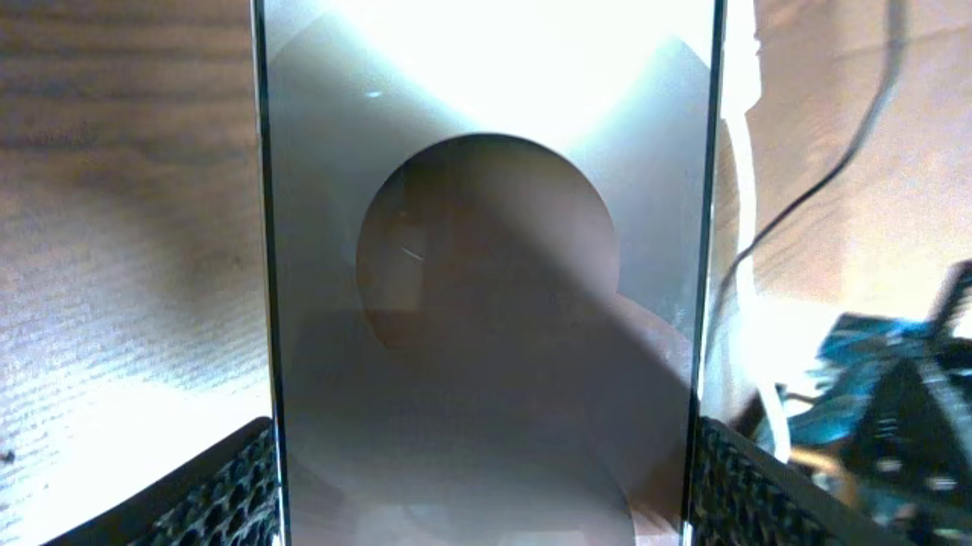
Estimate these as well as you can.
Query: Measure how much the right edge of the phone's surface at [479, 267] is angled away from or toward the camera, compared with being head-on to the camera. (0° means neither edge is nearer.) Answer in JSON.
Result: {"direction": "away", "degrees": 2}
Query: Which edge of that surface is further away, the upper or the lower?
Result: lower
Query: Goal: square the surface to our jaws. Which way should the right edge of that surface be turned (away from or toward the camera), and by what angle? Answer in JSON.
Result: {"turn": "toward", "degrees": 3}
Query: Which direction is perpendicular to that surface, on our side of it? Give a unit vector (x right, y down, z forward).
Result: [0.04, 0.19, -0.98]
